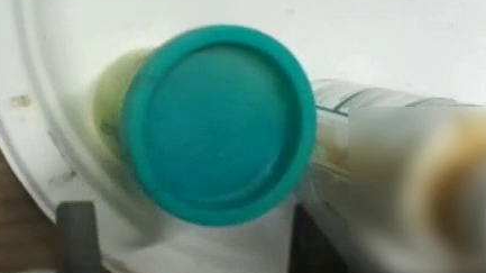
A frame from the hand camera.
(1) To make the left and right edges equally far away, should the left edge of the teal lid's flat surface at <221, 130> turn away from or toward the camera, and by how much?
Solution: turn it away from the camera by 22°
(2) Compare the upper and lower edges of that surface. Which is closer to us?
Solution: upper
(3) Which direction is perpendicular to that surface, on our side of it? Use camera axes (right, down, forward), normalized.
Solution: [0.39, 0.17, -0.91]
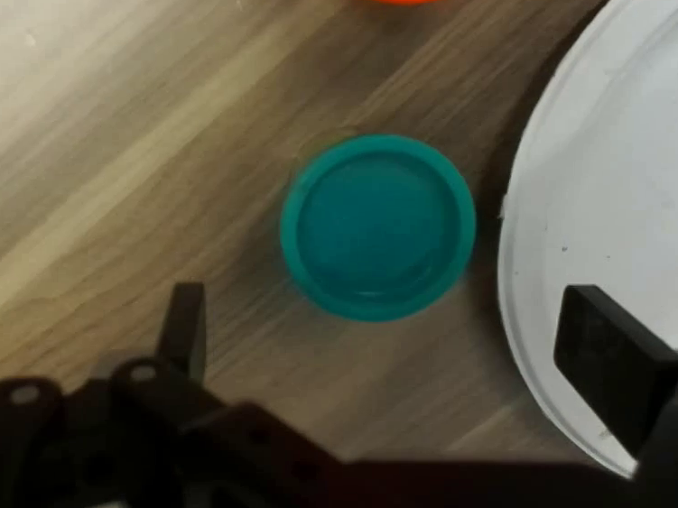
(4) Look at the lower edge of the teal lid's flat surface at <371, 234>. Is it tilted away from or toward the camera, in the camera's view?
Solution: away
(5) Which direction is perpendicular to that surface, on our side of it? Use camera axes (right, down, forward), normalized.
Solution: [0.13, 0.30, -0.94]
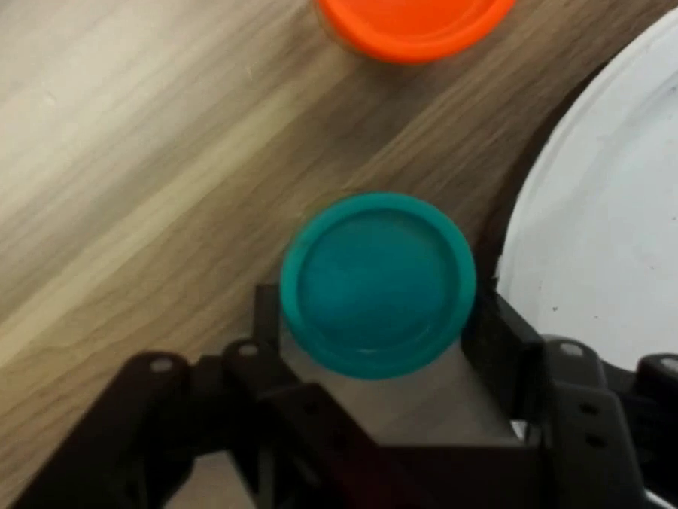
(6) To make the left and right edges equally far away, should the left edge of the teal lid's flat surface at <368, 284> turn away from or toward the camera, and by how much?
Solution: turn it away from the camera by 9°
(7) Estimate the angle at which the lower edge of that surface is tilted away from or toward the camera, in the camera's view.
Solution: away by 8°
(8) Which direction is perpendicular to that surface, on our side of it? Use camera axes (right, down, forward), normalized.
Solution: [0.11, 0.08, -0.99]
